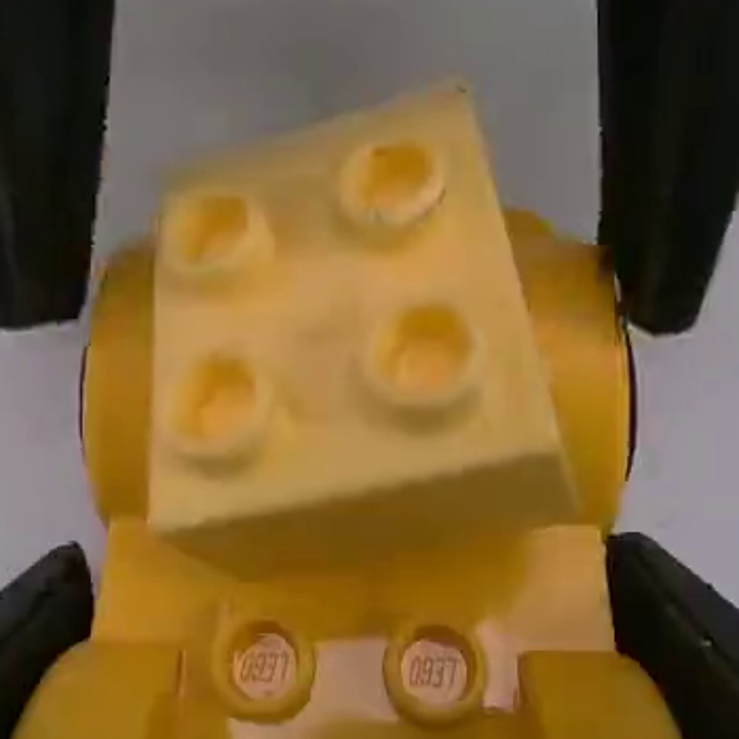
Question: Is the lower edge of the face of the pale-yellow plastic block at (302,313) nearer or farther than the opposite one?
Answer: Nearer.

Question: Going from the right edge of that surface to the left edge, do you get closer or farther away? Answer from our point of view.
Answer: Farther away.

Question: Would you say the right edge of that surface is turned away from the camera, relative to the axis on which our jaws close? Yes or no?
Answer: No.

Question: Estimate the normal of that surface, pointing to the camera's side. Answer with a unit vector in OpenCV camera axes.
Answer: [-0.17, -0.33, -0.93]

